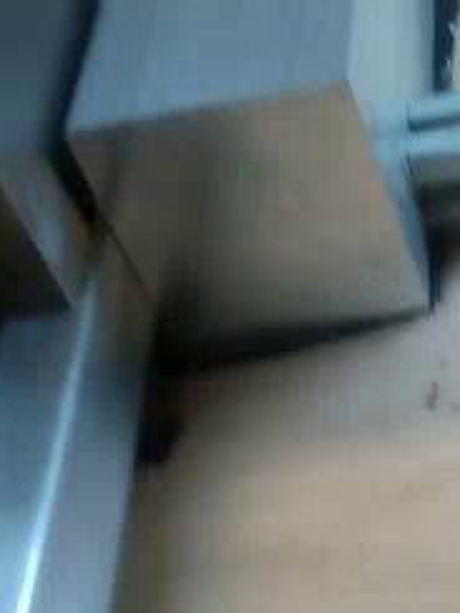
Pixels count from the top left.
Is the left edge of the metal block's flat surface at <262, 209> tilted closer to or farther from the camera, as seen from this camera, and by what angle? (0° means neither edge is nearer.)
Farther by 3°

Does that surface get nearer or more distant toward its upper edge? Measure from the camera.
Nearer

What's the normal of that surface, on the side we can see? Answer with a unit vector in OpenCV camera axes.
x=-0.05, y=0.64, z=-0.77

